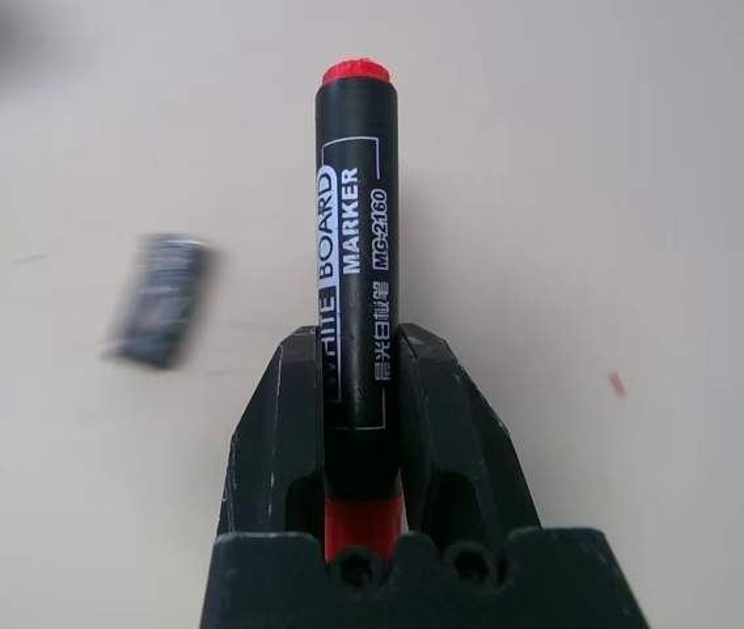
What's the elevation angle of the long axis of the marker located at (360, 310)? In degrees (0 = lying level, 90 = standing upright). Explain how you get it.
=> Ends: lower (363, 559); upper (355, 60)
Axis, upper to lower (right, down, forward): x=0.02, y=1.00, z=-0.07
Up: x=0.24, y=-0.19, z=-0.95
Result: 7°.
